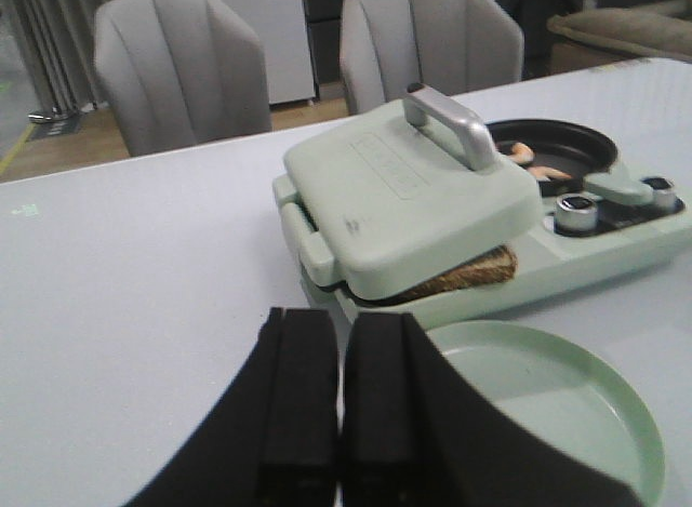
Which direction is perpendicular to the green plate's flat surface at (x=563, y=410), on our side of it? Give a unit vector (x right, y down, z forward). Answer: [-0.13, -0.82, -0.55]
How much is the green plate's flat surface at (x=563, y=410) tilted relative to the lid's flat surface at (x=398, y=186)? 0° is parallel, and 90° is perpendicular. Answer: 12°
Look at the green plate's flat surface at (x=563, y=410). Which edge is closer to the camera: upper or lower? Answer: The lower edge
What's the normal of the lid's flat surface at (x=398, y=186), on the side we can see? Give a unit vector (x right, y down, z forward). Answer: [-0.31, -0.73, -0.61]
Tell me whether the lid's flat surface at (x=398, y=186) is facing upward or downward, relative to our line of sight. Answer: Upward
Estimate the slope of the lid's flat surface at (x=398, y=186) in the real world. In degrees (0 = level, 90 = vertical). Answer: 14°
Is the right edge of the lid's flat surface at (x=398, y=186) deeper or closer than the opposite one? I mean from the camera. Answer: Closer
